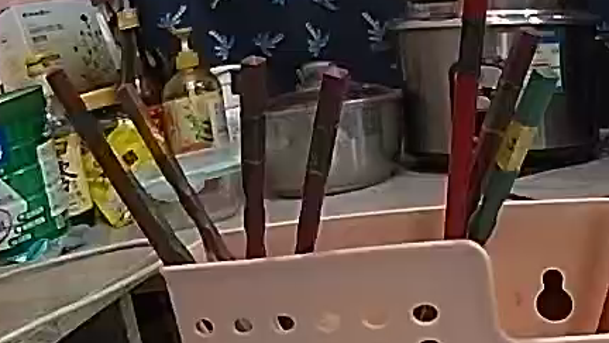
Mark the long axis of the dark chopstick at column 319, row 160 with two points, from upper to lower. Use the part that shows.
column 337, row 67 and column 303, row 255
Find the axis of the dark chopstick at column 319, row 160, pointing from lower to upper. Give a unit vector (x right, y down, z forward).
[0.11, -0.84, -0.54]
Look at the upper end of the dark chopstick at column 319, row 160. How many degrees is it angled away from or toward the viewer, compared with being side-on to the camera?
32° toward the viewer
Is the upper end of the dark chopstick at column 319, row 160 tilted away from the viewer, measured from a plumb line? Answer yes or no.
no
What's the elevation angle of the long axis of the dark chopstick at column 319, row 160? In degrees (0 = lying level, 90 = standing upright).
61°
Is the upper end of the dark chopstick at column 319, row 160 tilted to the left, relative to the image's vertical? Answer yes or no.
no
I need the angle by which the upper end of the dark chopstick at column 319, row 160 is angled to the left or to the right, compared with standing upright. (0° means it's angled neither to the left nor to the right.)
17° to the right
